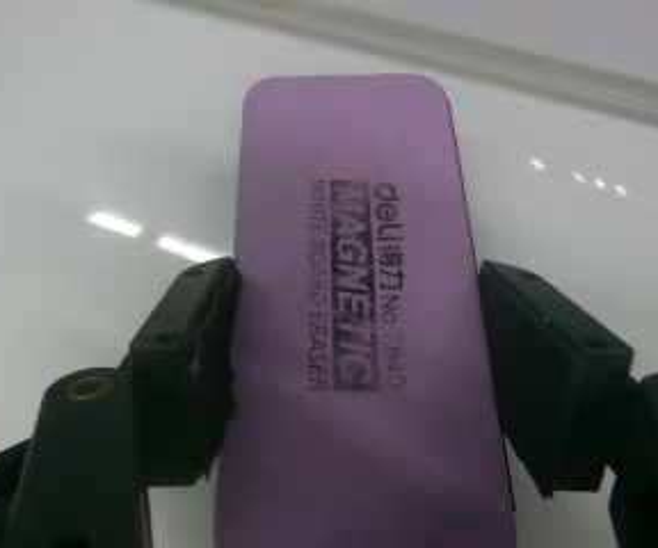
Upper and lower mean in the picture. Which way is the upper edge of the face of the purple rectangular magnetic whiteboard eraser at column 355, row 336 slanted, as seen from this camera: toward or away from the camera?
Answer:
away from the camera
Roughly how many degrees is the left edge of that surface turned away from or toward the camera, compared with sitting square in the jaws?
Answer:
away from the camera by 2°
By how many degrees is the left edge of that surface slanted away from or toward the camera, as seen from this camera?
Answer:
toward the camera by 4°
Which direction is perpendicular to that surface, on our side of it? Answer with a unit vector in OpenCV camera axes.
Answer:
x=0.01, y=-0.38, z=-0.93
